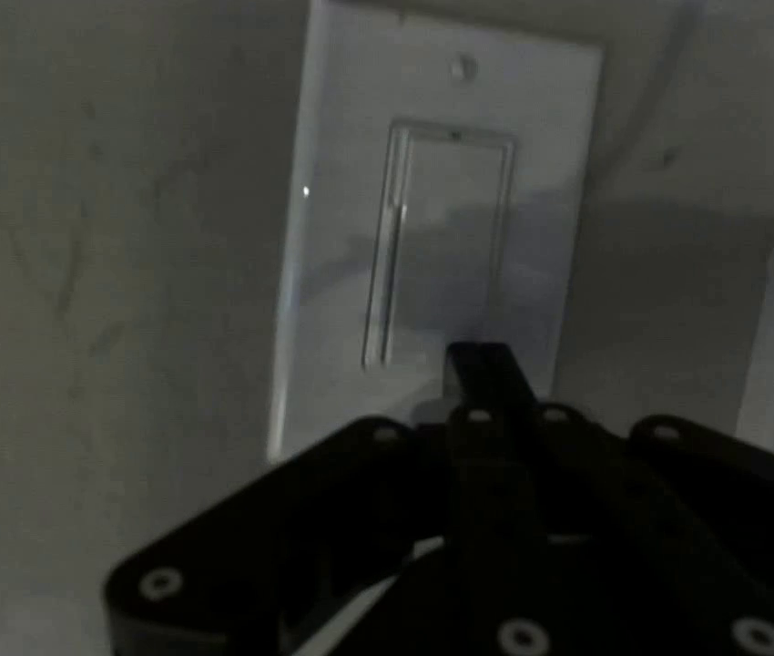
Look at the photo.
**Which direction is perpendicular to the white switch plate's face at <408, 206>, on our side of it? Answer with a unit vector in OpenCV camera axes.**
(0.23, 0.15, -0.96)

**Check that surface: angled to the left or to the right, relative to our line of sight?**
right

